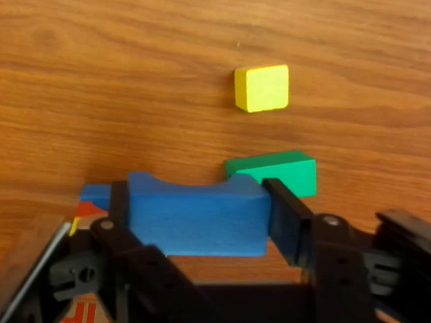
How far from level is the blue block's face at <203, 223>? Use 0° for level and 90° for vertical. 4 degrees.
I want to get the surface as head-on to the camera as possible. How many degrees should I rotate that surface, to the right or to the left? Turn it 8 degrees to the left.
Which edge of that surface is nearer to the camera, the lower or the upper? The upper edge.
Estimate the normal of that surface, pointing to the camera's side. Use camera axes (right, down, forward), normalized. [0.17, 0.23, -0.96]
